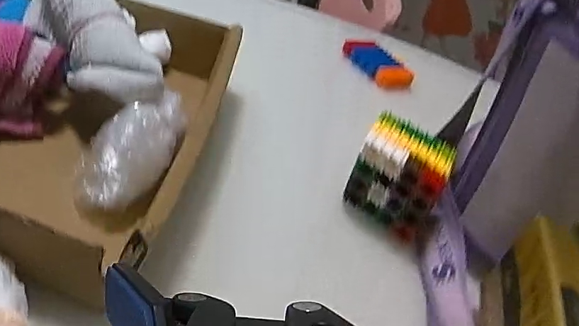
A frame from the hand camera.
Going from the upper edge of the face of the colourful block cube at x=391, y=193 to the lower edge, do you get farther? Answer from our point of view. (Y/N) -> Y
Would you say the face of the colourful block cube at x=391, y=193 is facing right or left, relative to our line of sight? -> left
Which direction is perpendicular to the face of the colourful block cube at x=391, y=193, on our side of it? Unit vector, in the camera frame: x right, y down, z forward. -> [-0.49, 0.56, -0.67]
